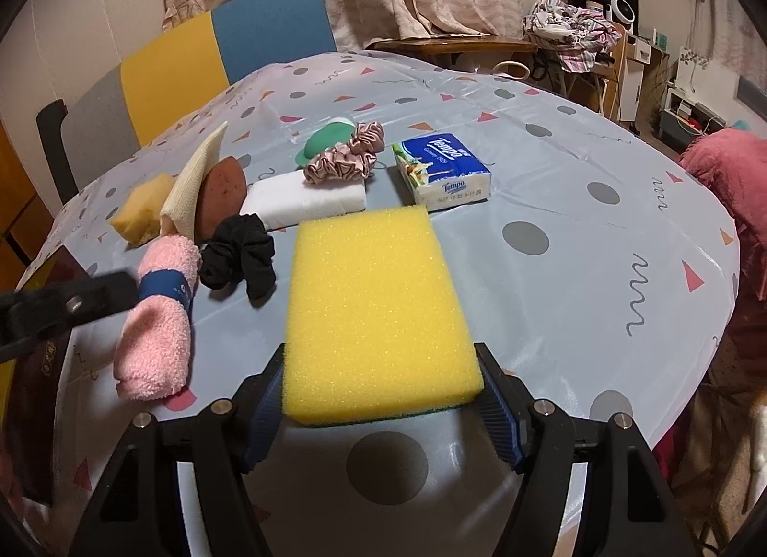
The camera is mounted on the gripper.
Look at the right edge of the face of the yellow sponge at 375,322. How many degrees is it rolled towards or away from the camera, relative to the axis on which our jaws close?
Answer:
5° towards
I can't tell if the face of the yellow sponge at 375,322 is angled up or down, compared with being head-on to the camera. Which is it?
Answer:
Up
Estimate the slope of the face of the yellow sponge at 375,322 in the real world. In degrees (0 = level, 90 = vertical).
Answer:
3°
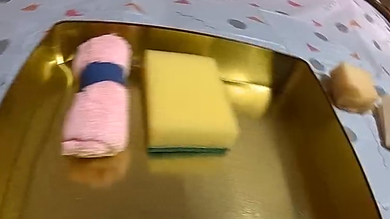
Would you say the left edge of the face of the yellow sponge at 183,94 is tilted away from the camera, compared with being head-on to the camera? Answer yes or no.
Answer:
No
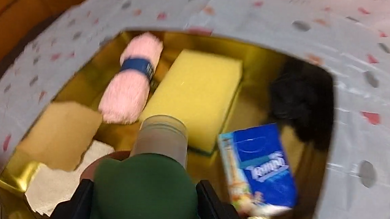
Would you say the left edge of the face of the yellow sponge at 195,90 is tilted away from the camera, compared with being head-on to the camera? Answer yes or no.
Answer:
Yes
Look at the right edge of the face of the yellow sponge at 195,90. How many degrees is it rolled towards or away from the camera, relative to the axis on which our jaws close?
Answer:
18° towards
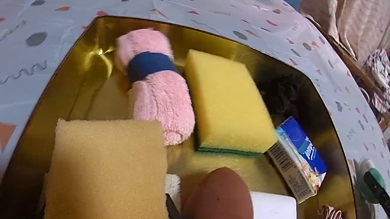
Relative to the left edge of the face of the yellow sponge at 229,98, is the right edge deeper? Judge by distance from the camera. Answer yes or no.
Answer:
Yes
